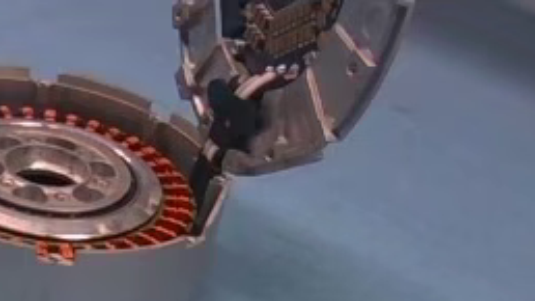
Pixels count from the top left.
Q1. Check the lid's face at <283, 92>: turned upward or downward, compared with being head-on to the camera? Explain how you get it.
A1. Normal (right, down, forward): [-0.52, -0.09, -0.85]
Result: upward

